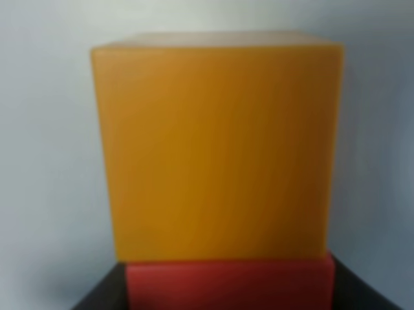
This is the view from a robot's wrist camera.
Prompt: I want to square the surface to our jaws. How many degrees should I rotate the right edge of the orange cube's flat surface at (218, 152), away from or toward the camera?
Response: turn it away from the camera by 1 deg

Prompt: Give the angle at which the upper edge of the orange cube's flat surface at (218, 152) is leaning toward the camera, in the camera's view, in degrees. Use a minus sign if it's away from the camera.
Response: 19

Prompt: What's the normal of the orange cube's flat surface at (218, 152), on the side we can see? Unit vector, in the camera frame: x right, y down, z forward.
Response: x=-0.02, y=0.33, z=-0.94

